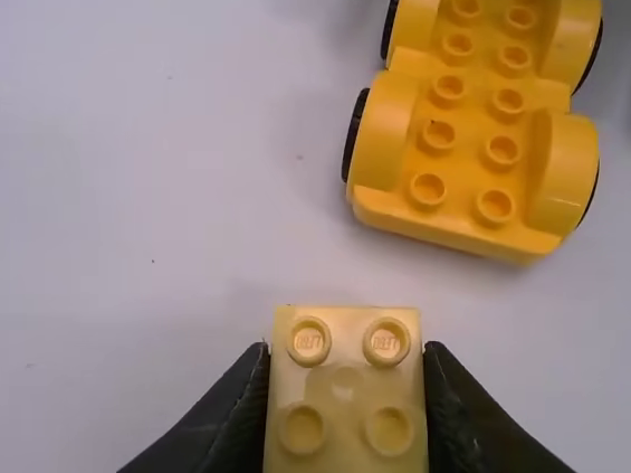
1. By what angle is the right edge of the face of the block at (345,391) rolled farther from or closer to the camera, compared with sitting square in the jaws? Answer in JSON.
{"direction": "farther", "degrees": 2}
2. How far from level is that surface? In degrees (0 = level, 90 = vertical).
1°
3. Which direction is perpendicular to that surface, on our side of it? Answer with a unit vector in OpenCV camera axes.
(-0.02, -0.38, -0.92)
